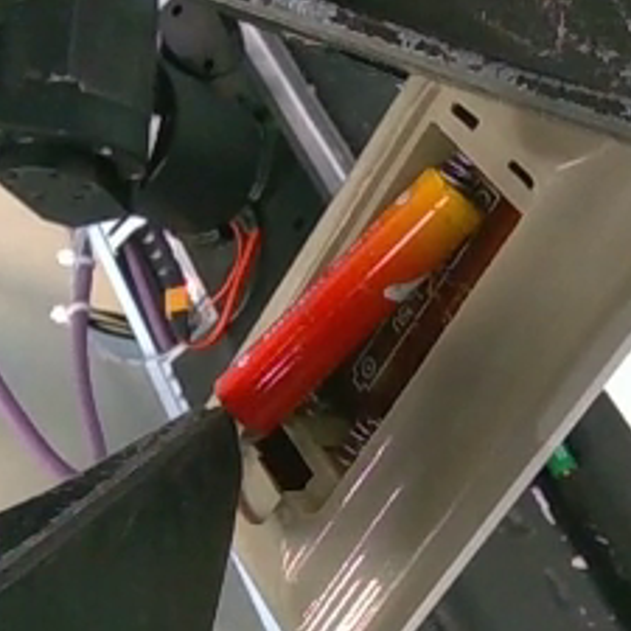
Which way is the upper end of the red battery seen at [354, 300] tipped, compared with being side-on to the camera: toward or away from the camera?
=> Toward.
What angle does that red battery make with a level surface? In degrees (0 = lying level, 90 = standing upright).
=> 3 degrees.
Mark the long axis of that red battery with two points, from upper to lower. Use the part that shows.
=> [467, 183] and [237, 420]
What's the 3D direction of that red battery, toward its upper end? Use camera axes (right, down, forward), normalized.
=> x=0.66, y=-0.69, z=-0.29
